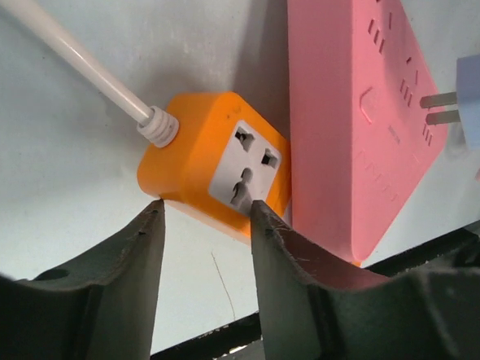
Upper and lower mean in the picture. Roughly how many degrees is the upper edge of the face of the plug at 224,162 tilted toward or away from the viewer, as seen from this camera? toward by 9 degrees
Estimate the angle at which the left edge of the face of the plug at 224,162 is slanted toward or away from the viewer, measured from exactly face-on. toward by 42 degrees
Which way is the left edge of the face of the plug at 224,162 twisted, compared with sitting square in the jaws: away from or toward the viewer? toward
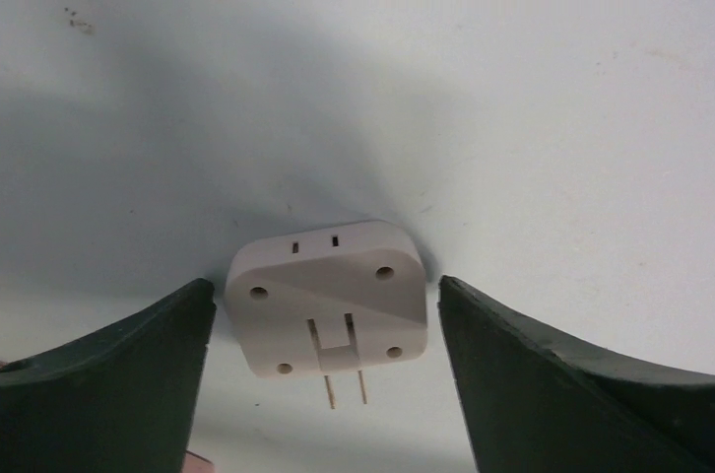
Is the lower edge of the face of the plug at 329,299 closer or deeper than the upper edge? deeper
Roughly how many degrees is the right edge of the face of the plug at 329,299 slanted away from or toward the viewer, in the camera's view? away by 3 degrees
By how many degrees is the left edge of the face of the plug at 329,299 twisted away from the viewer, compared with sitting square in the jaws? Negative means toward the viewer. -2
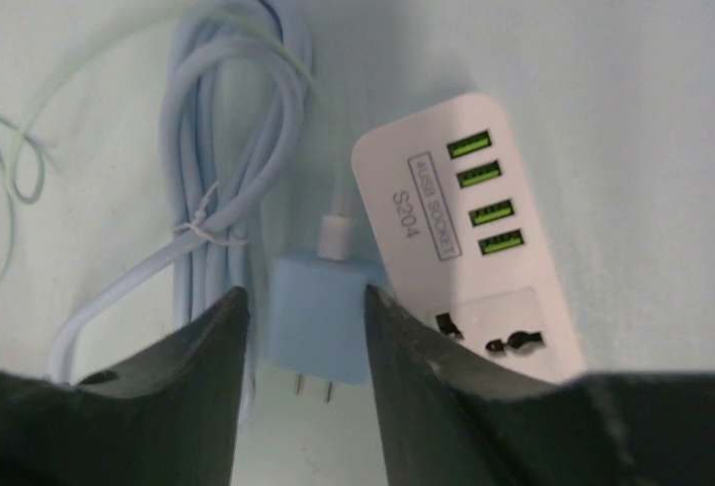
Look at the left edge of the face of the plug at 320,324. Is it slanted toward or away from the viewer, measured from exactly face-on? away
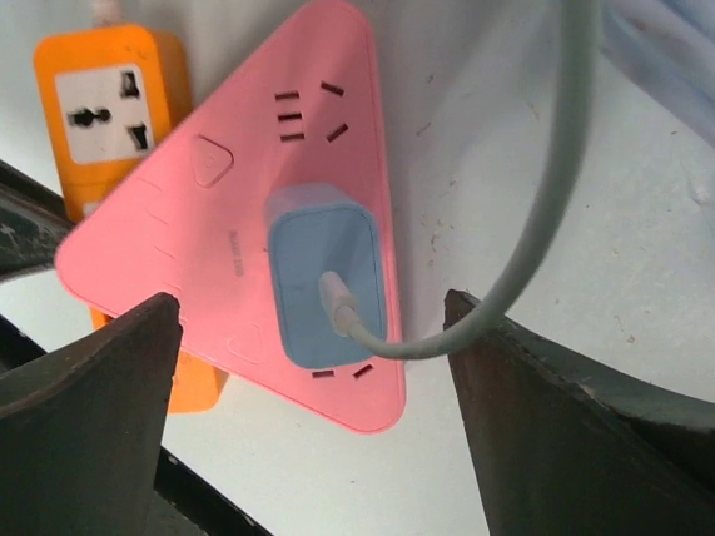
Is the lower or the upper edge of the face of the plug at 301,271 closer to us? upper
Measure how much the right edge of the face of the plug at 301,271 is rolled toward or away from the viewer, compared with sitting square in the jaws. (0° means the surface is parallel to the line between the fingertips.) 0 degrees
